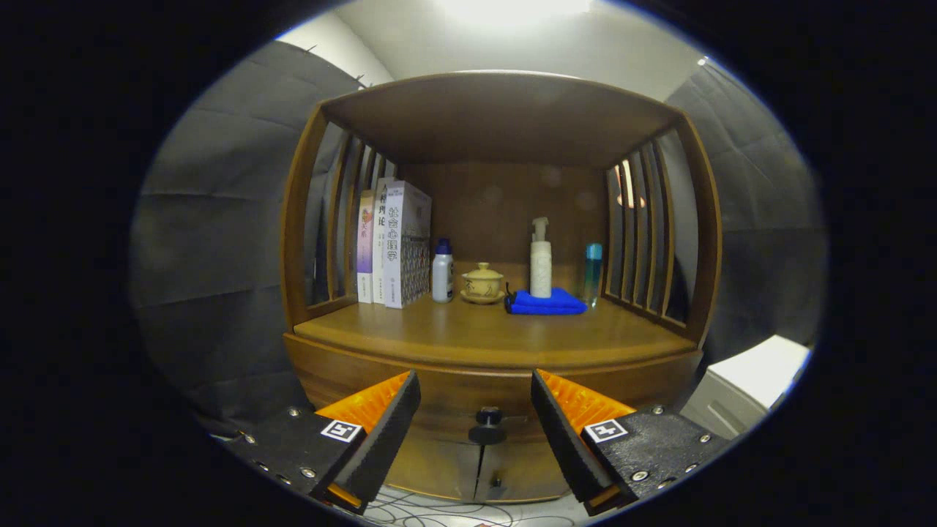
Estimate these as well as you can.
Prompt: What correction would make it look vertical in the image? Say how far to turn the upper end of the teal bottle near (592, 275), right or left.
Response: turn it left by 7°

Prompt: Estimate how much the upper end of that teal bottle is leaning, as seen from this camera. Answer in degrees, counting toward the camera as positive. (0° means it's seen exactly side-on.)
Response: 9

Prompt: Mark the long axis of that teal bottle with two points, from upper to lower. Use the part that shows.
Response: (595, 243) and (588, 307)

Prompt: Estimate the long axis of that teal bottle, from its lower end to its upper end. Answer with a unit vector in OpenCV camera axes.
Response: (0.01, -0.99, -0.13)

